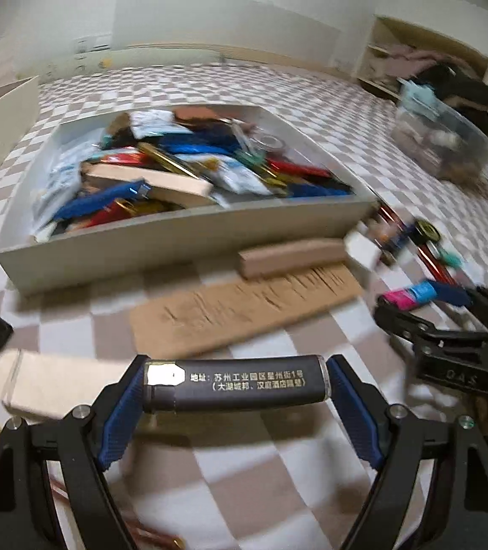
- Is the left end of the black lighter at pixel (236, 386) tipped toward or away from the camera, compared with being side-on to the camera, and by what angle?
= 9° toward the camera
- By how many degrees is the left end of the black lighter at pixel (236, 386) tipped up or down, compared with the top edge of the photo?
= 3° down
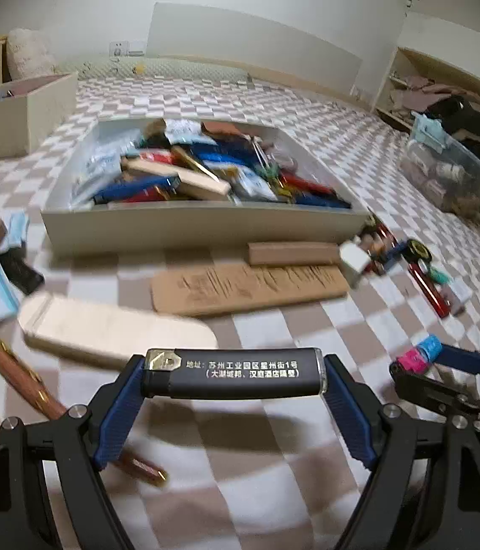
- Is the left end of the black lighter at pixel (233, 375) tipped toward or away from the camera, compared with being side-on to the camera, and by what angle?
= 1° toward the camera
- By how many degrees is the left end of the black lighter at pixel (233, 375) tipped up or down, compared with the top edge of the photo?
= 1° down
